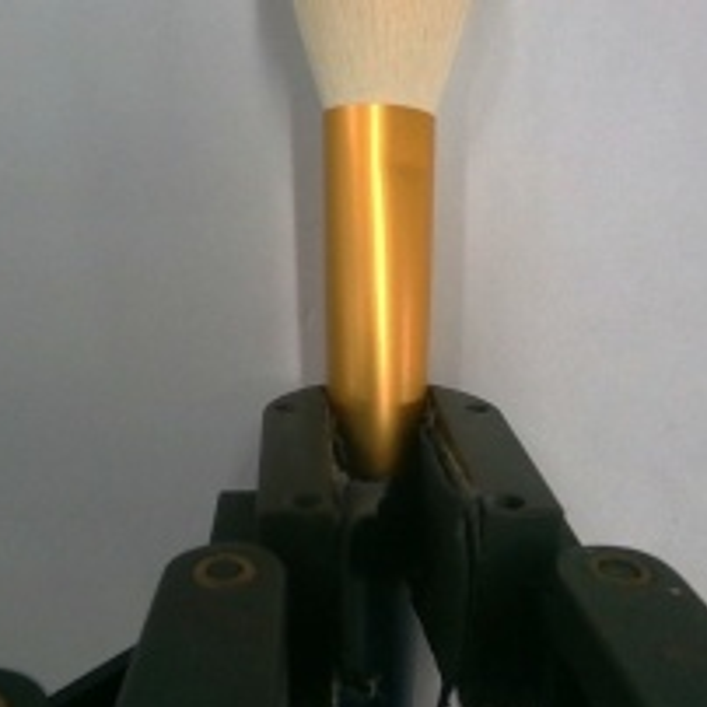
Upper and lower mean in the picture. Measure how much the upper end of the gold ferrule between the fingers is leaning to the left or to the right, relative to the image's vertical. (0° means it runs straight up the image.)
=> 0 deg
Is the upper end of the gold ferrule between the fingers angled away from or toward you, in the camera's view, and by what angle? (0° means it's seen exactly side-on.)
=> 3 deg toward me
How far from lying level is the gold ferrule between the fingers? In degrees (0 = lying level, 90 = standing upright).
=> 5 deg
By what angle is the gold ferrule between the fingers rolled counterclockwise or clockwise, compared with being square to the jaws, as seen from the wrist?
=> 2 deg counterclockwise
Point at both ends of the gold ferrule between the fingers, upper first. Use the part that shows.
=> (376, 105) and (377, 477)
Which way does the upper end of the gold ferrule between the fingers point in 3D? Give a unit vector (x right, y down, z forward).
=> [-0.01, -0.99, -0.12]
